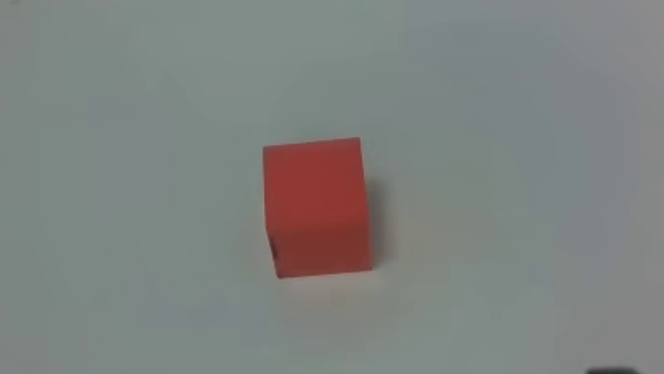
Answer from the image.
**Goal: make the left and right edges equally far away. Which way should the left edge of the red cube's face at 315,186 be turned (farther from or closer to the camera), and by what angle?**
turn it closer to the camera by 4°

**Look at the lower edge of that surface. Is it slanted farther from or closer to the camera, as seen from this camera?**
closer to the camera

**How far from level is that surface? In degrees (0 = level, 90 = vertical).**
6°

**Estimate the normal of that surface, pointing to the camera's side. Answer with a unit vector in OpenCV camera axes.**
x=-0.04, y=-0.52, z=-0.85

